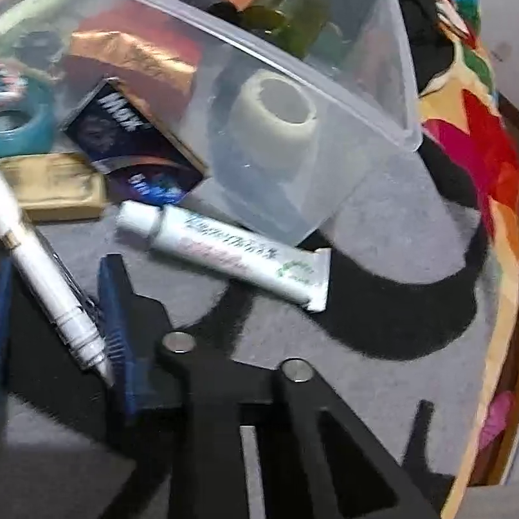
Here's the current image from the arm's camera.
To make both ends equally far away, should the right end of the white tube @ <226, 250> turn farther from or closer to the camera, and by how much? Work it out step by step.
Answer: Ends: right <333, 290>; left <118, 209>
Axis, left to right (right, down, forward): (0.84, 0.32, 0.43)
Result: Turn it 23° closer to the camera.
